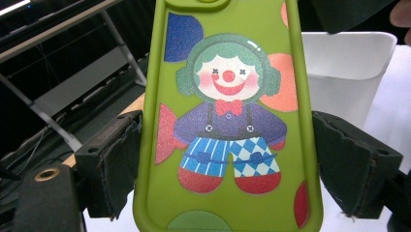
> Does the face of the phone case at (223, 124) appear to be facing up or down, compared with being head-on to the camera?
Up
